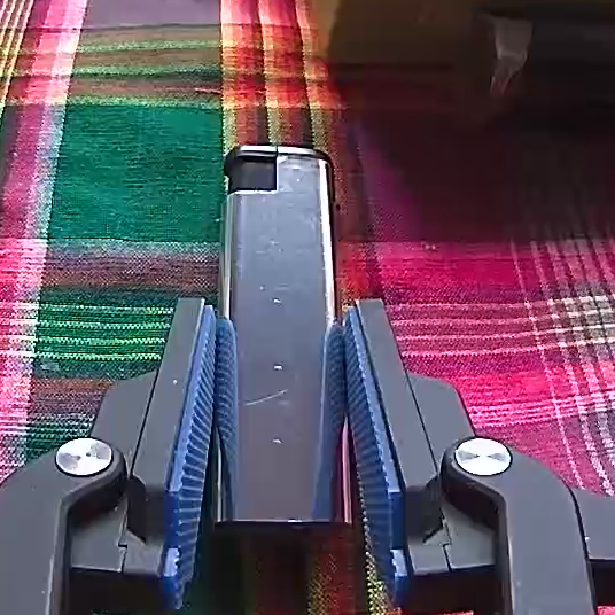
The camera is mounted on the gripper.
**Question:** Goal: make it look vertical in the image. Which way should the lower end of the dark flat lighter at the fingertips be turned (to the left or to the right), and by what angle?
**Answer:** Turn it 2° left.

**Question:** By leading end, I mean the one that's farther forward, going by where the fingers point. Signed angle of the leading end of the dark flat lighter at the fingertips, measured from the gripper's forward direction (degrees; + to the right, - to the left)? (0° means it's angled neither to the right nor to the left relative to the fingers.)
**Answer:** -2

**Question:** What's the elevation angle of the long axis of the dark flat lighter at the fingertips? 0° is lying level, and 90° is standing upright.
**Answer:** 3°.

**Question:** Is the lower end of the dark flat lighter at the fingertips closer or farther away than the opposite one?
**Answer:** Closer.

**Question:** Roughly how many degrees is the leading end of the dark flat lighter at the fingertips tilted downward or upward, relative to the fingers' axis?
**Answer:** 32° up.

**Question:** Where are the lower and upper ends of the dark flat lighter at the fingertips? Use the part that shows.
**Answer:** (286, 528) and (270, 144)

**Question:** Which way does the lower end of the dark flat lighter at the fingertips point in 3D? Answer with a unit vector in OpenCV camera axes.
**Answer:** [0.06, 0.87, -0.49]

